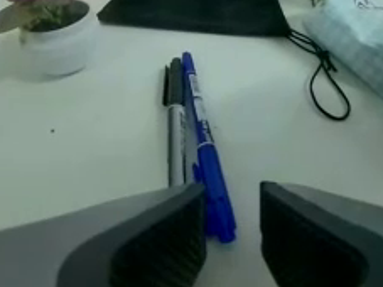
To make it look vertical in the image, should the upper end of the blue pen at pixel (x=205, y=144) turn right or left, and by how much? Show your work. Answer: Ends: upper (x=187, y=52); lower (x=226, y=242)
Result: Turn it 12° right.
